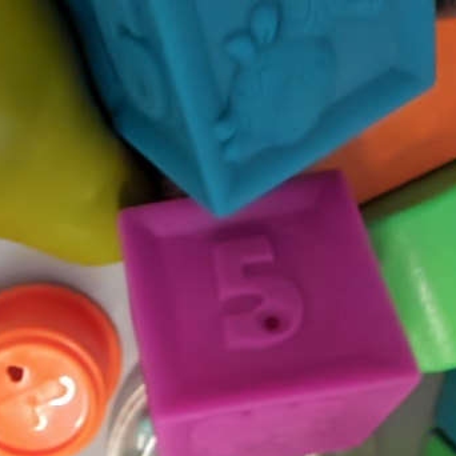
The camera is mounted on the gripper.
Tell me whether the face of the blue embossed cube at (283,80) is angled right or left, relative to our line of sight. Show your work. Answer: Normal (right, down, forward): [0.52, 0.30, -0.80]
Result: right
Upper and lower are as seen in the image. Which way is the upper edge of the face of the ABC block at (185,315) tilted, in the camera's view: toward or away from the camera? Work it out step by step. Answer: Normal (right, down, forward): [0.08, -0.46, -0.89]
Result: away from the camera
